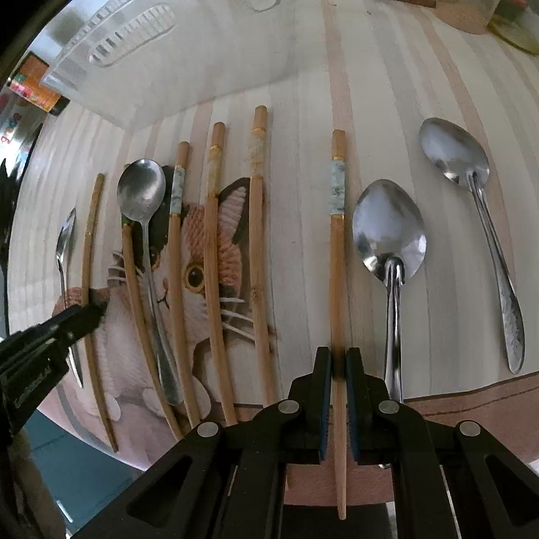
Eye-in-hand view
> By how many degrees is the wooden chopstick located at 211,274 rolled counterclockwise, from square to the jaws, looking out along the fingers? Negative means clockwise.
5
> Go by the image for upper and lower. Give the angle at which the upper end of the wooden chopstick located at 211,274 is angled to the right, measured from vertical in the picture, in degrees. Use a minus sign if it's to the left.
-3
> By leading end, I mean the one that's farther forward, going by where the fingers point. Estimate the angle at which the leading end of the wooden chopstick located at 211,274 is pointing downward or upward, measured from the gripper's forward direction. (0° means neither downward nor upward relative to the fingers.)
up by 74 degrees
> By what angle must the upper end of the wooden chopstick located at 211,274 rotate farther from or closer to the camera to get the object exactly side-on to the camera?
turn it closer to the camera by 9 degrees
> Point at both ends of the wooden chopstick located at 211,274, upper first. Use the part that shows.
219,122 and 232,424
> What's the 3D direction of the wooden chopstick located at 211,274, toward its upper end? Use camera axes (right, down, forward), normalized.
x=-0.07, y=-0.99, z=0.11
